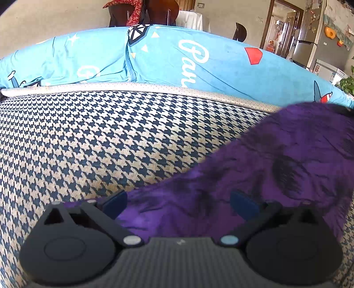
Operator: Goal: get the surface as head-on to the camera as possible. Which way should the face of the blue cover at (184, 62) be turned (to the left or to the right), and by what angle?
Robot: turn it to the left by 3°
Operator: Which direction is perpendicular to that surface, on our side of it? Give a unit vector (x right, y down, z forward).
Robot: x=0.02, y=0.38, z=-0.92
